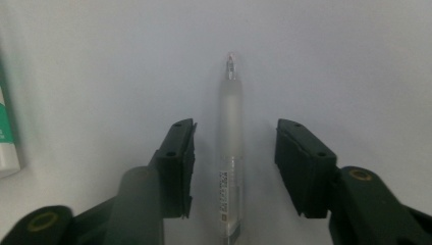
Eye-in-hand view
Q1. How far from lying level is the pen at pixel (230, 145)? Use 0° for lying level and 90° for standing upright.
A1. 0°

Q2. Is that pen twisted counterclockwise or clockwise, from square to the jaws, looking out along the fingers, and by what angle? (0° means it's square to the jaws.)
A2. 1° clockwise

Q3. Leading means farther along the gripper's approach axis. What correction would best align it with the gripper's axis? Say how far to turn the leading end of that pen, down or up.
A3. Turn it 66° down

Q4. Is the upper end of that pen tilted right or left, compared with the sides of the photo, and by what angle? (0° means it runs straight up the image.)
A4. 1° right

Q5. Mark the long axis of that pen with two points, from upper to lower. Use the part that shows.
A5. (231, 53) and (229, 244)

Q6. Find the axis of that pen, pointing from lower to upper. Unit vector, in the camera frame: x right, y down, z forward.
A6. (0.02, -0.99, 0.10)

